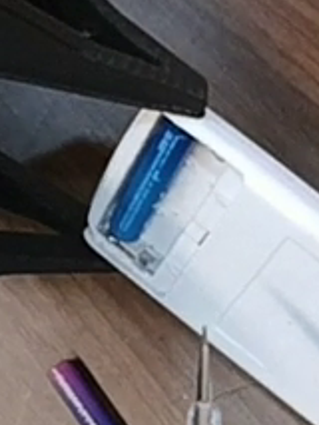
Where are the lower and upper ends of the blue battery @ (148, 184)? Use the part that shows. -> (117, 241) and (178, 127)
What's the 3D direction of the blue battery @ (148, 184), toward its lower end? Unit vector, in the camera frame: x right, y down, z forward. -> [-0.41, 0.73, 0.54]
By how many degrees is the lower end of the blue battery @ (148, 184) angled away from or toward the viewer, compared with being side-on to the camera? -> 32 degrees away from the viewer.
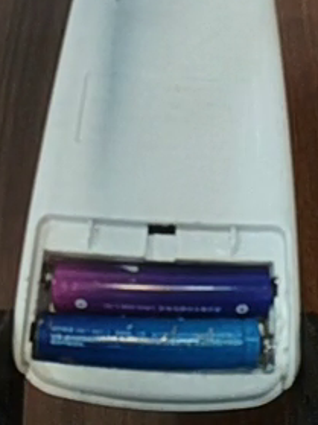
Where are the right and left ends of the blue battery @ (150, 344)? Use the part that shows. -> (267, 344) and (35, 335)
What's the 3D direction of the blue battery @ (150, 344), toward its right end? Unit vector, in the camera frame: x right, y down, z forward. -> [1.00, 0.03, -0.02]
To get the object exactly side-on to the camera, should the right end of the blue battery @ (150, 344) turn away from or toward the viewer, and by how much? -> Turn it 1 degree away from the viewer.
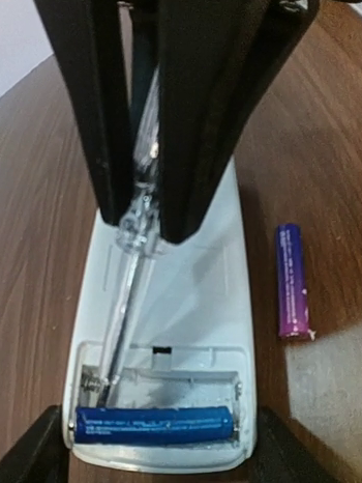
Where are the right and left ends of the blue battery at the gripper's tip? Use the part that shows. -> (233, 423) and (75, 425)
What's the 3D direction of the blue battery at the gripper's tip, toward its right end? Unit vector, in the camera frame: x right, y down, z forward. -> [0.98, 0.06, 0.20]
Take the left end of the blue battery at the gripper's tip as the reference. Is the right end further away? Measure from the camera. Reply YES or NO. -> YES
